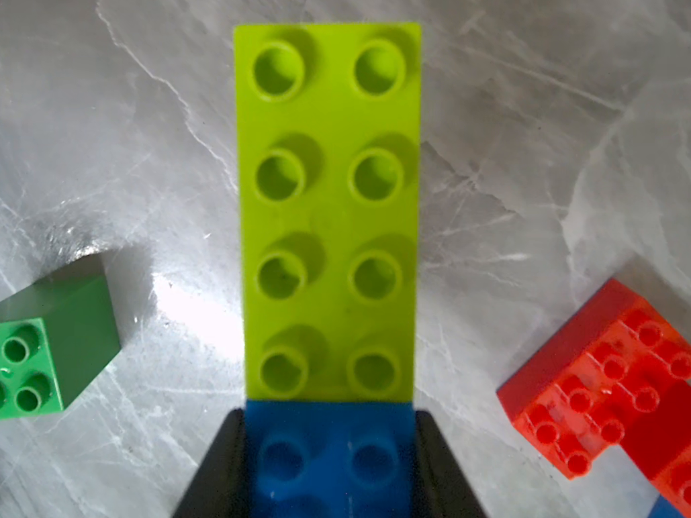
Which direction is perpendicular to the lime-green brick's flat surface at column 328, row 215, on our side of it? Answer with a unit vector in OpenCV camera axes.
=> x=0.03, y=0.28, z=-0.96
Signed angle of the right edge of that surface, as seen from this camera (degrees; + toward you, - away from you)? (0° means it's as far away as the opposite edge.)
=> 0
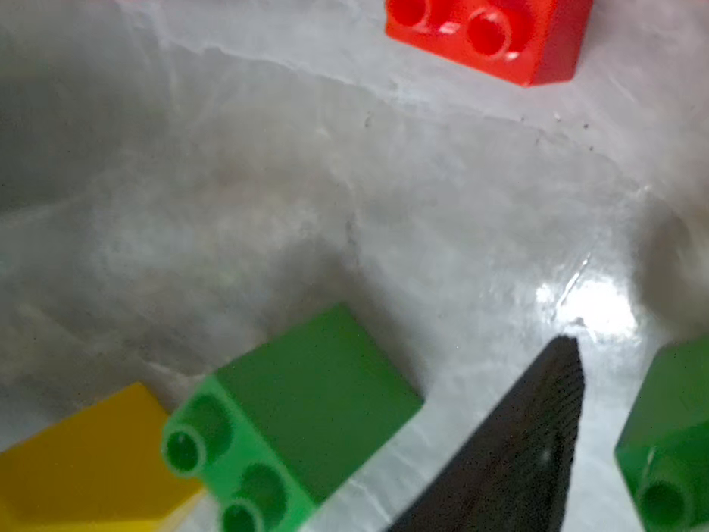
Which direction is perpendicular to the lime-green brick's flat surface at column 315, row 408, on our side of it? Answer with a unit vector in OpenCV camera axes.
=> x=0.45, y=-0.56, z=-0.69
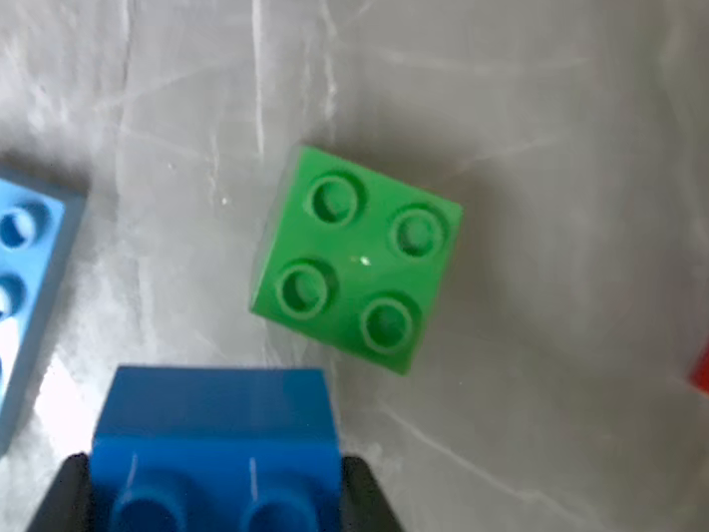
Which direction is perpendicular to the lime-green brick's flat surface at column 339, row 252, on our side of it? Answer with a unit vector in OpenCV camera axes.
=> x=0.17, y=0.14, z=-0.97
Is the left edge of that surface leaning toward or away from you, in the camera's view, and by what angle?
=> Toward me by 9°.
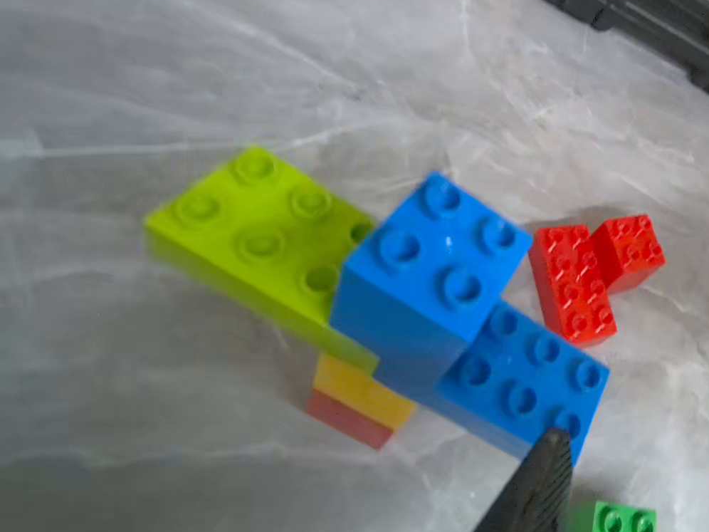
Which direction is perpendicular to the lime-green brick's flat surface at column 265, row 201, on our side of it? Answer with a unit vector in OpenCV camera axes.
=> x=0.04, y=-0.38, z=-0.92
